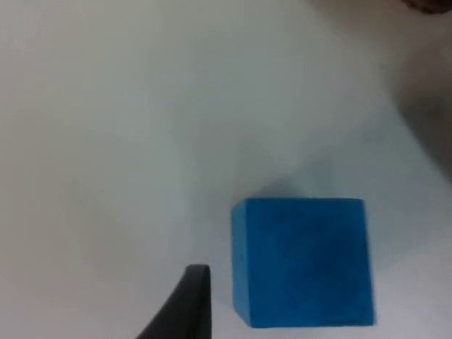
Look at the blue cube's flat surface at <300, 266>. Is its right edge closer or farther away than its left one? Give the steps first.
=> Normal (right, down, forward): (0.08, -0.18, -0.98)
Result: Farther away
